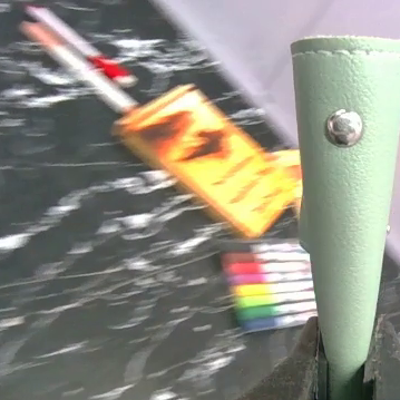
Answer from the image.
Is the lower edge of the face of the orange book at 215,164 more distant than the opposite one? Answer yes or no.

No.

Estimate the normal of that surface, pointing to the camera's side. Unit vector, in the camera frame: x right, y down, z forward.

x=0.36, y=-0.53, z=-0.77

